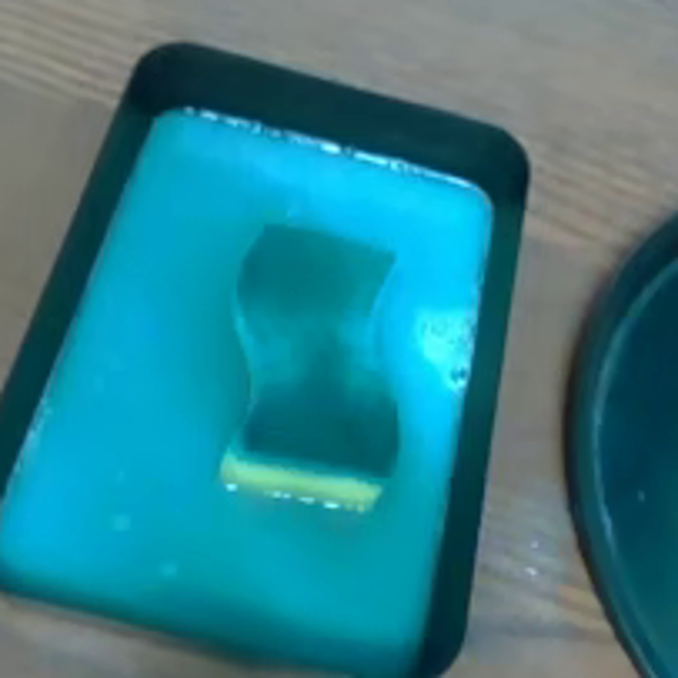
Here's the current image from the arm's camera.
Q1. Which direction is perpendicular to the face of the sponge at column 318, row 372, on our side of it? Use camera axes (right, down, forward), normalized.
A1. x=0.14, y=-0.50, z=-0.85

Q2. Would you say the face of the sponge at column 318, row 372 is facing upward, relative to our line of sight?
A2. yep

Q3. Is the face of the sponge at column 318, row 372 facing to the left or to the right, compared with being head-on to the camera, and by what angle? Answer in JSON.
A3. {"direction": "right", "degrees": 8}

